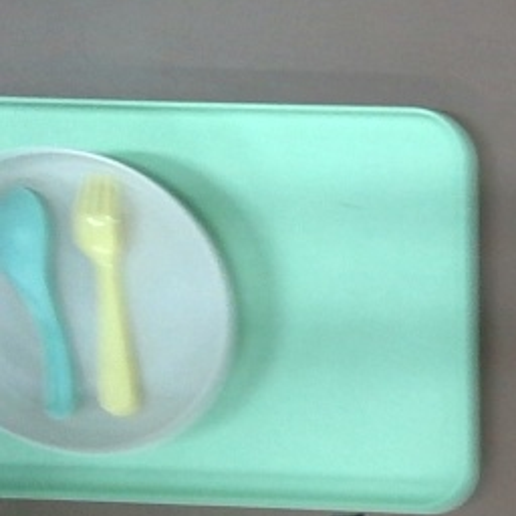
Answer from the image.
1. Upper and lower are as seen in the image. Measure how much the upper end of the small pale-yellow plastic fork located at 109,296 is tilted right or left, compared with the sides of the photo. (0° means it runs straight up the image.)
Left by 8°
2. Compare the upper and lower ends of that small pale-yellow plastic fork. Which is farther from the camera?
Lower
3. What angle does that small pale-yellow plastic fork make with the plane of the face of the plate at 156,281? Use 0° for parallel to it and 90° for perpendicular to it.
1°
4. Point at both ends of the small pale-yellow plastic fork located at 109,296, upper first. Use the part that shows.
93,176 and 125,416
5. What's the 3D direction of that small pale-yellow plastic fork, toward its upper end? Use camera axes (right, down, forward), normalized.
(-0.09, -0.98, -0.15)
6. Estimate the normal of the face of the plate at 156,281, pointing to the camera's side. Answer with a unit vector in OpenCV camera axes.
(-0.42, 0.19, -0.89)
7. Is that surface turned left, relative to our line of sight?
Yep
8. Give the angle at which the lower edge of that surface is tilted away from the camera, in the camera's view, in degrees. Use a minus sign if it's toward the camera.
15
